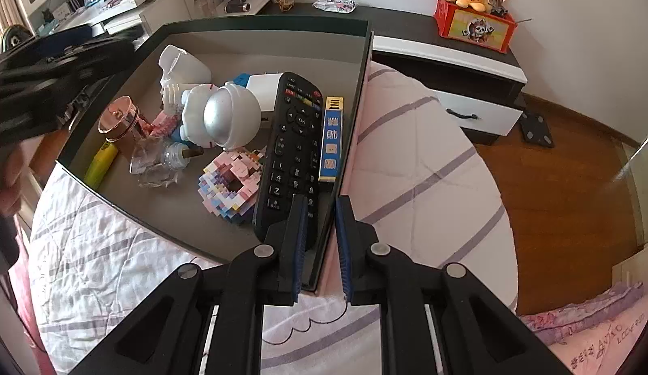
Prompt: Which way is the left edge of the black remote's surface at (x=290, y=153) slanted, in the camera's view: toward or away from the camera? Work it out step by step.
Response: Normal (right, down, forward): x=0.54, y=-0.34, z=-0.77
Result: toward

